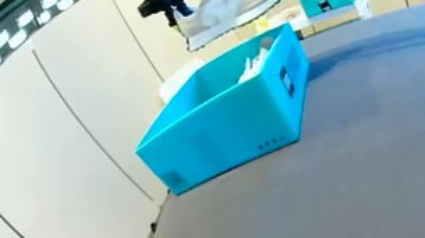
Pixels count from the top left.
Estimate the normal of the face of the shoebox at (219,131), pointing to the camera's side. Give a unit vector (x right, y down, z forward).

(-0.25, 0.54, -0.81)

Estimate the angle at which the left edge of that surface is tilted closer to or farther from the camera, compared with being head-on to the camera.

Farther from the camera by 16°

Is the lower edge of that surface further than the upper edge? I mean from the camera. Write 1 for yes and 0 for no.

1

